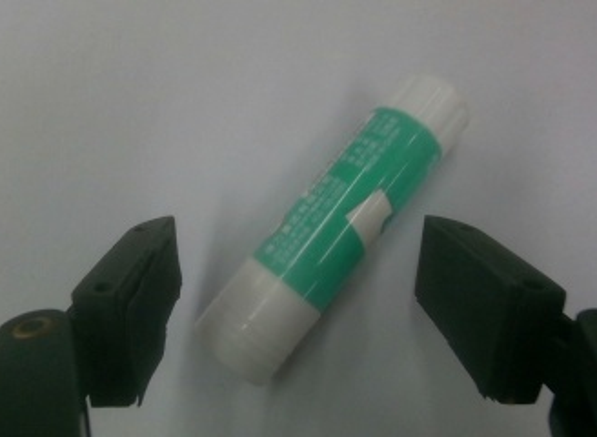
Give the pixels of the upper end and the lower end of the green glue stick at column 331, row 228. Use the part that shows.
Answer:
column 447, row 83 and column 222, row 363
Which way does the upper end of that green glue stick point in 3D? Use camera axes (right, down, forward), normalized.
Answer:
(0.62, -0.77, 0.11)
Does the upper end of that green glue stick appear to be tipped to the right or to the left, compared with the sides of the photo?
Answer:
Right.
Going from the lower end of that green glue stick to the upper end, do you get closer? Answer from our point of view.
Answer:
No.
